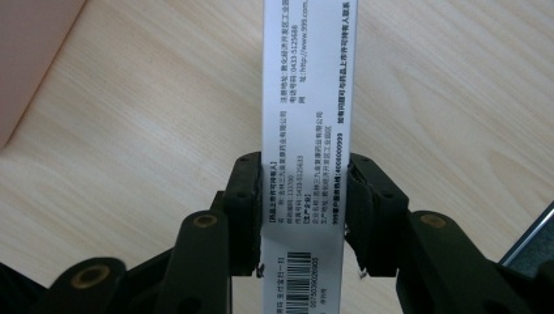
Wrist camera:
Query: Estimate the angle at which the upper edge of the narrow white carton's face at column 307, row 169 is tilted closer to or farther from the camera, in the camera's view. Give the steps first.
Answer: Normal (right, down, forward): [-0.02, 0.15, -0.99]
Result: Closer by 11 degrees.
